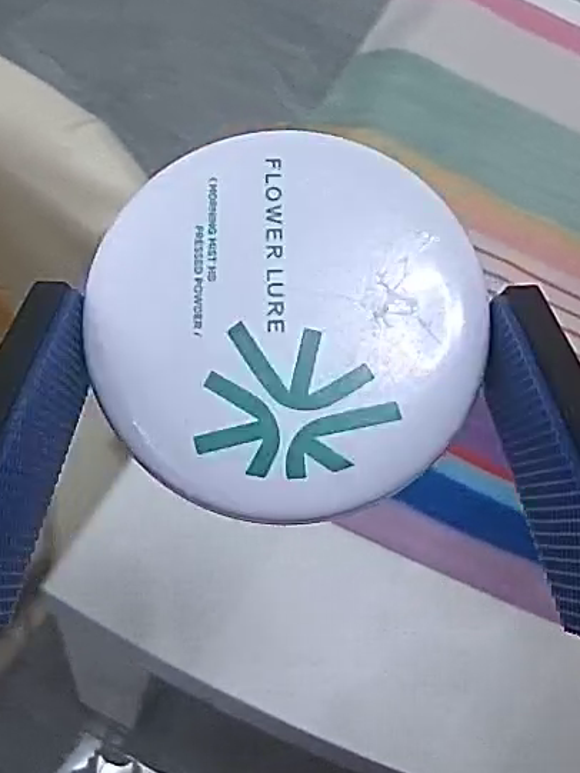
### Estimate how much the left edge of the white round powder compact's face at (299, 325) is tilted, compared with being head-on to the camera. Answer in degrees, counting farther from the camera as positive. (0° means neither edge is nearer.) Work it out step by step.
Normal (right, down, forward): [0.00, -0.14, -0.99]
Result: 0

